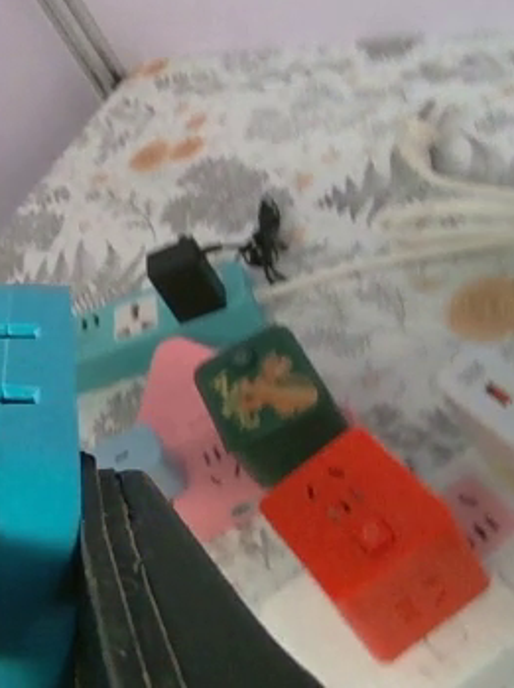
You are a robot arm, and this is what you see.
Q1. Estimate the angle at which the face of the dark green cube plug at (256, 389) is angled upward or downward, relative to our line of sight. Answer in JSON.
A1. {"direction": "up", "degrees": 28}

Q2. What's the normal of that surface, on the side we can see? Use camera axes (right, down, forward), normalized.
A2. [-0.31, -0.48, -0.82]

